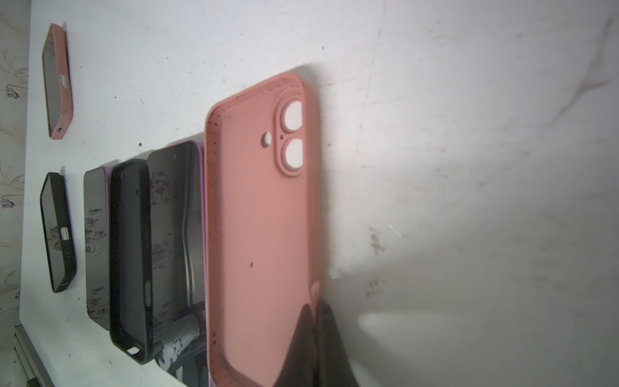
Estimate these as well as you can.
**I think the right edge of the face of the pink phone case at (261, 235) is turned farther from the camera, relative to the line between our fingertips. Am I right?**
no

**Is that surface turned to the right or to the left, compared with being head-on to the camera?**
to the left

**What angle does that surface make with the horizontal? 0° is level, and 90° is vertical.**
2°

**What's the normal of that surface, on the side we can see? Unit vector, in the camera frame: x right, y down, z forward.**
[-0.51, 0.03, -0.86]

